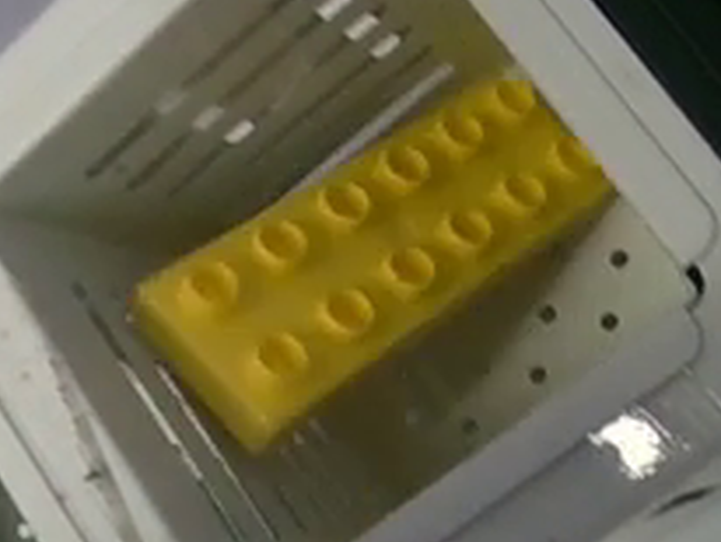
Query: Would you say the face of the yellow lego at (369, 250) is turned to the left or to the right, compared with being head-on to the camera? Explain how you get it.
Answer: Normal (right, down, forward): (0.33, -0.47, -0.82)
Result: Right
